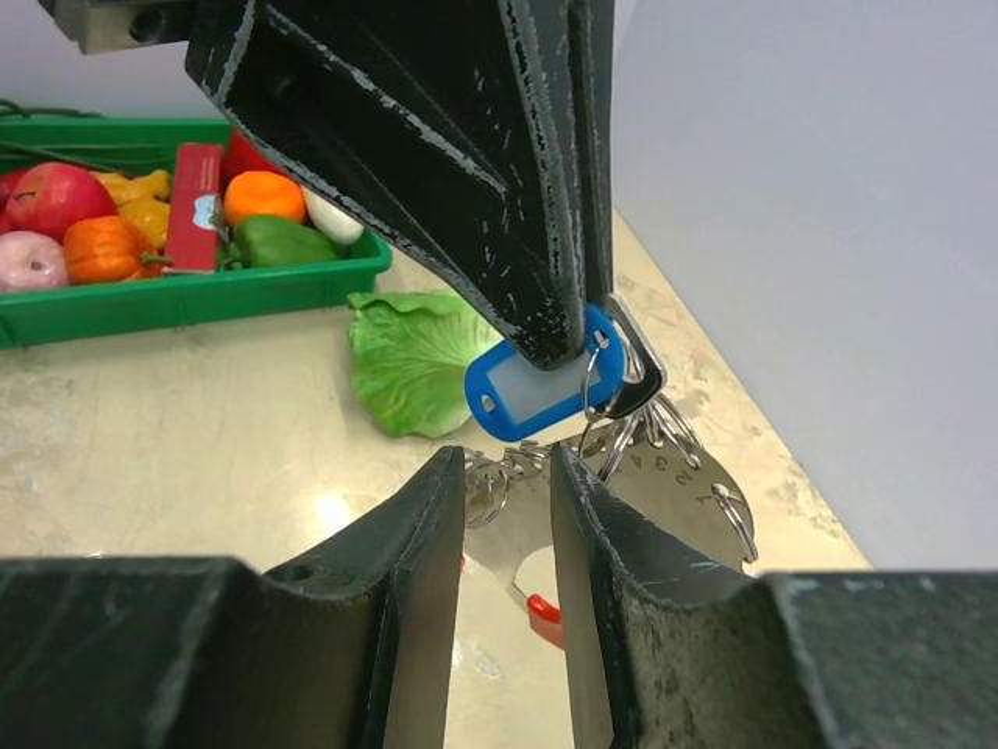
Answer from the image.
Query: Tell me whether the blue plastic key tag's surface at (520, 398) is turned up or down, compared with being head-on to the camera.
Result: down
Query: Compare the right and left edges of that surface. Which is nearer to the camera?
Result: the right edge
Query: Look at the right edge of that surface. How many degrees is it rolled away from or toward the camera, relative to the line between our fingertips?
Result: toward the camera by 36°
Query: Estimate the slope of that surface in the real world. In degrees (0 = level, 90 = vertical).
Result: 74°
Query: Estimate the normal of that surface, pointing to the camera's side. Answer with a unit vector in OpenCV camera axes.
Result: [-0.60, 0.26, -0.76]
